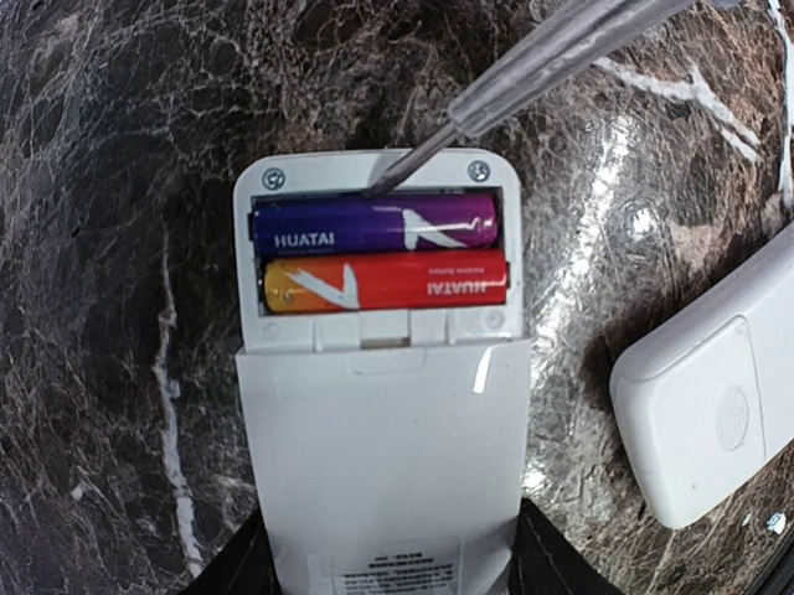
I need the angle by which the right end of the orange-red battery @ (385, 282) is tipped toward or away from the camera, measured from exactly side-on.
Away by 2 degrees
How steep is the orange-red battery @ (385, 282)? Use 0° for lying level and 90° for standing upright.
3 degrees
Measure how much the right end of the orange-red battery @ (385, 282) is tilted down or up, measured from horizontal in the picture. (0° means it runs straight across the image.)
Up by 3 degrees
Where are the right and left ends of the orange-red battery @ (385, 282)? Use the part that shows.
(507, 276) and (264, 288)
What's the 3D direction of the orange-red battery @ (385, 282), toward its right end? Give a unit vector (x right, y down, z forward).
(1.00, -0.05, 0.06)
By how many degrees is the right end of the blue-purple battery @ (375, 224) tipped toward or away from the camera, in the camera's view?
Away by 3 degrees
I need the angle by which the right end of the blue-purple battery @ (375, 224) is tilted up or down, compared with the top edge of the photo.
Up by 1 degree
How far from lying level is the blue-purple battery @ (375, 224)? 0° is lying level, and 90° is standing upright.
4 degrees
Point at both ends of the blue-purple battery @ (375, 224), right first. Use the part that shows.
(498, 224) and (252, 228)
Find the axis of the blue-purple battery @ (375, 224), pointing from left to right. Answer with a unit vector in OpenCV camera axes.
(1.00, -0.03, 0.09)
